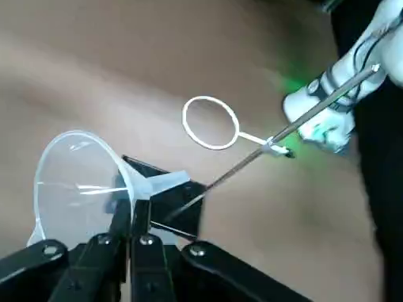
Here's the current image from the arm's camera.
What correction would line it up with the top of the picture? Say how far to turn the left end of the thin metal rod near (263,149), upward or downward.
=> Turn it 37 deg up
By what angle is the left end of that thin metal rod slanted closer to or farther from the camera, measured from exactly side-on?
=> 60 deg farther
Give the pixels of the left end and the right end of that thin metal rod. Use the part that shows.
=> (165,221) and (377,63)
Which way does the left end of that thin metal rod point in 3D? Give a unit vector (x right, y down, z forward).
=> x=-0.36, y=0.39, z=0.85
